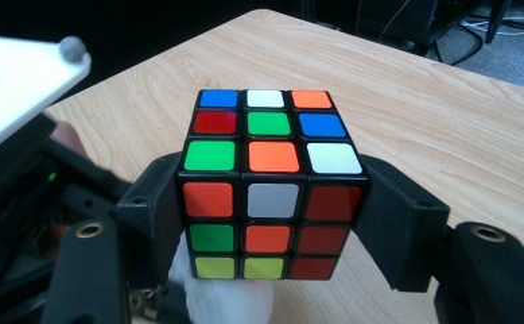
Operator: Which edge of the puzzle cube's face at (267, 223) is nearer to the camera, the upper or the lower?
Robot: upper
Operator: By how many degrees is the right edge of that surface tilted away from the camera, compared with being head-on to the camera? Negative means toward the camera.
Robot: 6
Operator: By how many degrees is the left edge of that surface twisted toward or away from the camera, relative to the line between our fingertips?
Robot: 0°
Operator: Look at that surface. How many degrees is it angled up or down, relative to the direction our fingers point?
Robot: 19° down
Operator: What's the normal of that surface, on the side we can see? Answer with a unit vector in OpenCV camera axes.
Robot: (0.06, 0.61, -0.79)
